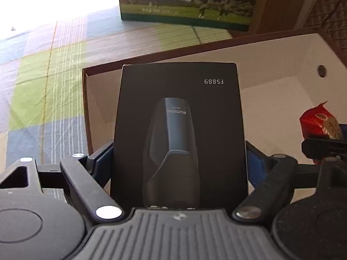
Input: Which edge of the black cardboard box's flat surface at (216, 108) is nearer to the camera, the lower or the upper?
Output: The lower edge
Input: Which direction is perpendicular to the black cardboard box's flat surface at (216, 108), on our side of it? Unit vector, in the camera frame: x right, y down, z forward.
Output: [-0.05, -0.27, -0.96]
